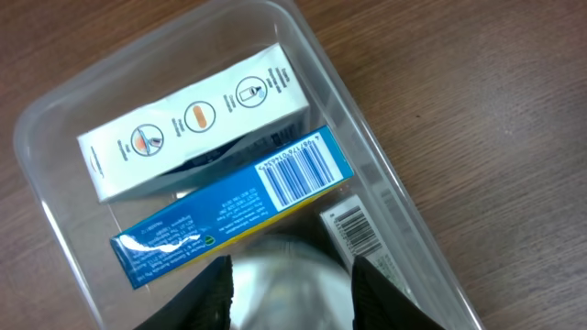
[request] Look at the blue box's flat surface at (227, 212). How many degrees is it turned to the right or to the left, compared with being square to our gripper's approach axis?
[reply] 4 degrees left
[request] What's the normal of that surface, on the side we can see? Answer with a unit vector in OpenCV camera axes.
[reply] x=-0.06, y=-0.06, z=-1.00
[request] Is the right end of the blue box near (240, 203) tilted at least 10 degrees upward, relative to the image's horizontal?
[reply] yep
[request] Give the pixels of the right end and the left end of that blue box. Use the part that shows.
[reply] (342, 151) and (121, 265)
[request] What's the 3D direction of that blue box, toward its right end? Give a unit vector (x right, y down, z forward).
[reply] x=0.89, y=-0.46, z=-0.03
